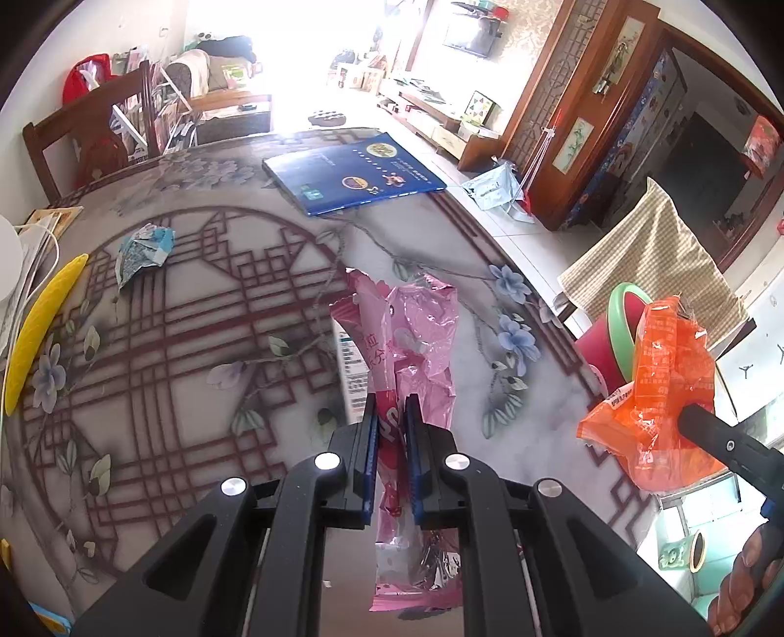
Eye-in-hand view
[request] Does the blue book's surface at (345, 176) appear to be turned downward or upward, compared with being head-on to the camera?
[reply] upward
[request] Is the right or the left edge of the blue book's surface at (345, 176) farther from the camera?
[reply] the right edge
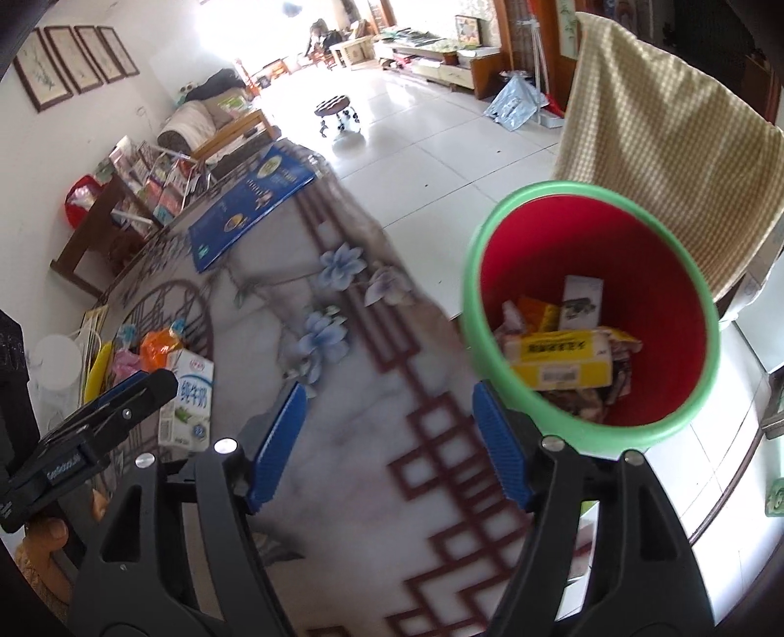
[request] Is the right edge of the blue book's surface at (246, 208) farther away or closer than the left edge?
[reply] closer
